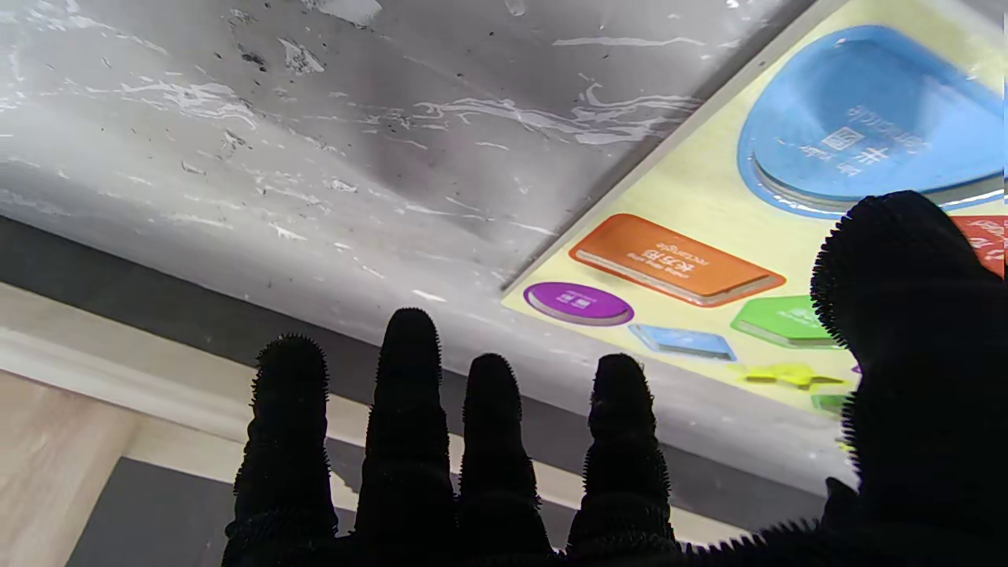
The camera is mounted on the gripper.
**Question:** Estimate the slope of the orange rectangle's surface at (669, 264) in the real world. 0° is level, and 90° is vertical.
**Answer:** 0 deg.

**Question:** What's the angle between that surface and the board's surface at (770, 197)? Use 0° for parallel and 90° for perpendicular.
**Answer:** 0 deg.

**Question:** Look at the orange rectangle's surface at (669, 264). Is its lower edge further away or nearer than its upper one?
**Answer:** Further away.

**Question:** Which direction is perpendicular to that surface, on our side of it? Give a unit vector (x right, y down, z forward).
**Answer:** (-0.24, 0.90, -0.36)

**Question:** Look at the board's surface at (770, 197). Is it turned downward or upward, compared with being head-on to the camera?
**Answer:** Downward.

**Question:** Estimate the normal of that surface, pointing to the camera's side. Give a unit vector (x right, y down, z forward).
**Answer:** (-0.24, 0.90, -0.36)

